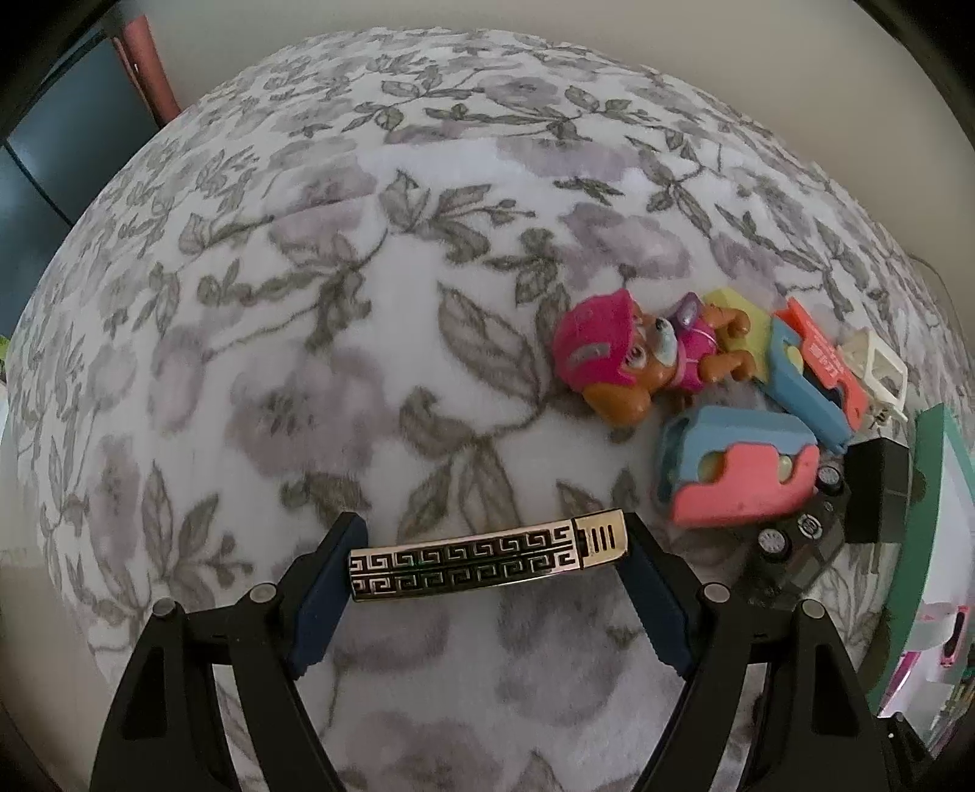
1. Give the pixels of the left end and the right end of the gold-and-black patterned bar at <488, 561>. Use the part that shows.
<347, 578> and <628, 531>
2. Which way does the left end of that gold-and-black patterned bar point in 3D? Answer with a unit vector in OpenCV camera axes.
[-0.99, 0.14, -0.10]
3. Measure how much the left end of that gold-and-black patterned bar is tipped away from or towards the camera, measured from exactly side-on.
3° towards the camera
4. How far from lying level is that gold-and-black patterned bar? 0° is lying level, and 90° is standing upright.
3°
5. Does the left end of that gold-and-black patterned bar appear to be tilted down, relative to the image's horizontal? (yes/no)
yes
